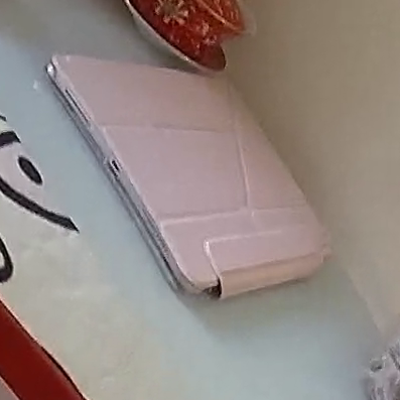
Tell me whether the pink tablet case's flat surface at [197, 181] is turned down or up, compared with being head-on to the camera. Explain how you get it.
Normal (right, down, forward): x=0.70, y=-0.55, z=-0.46
Result: Up.

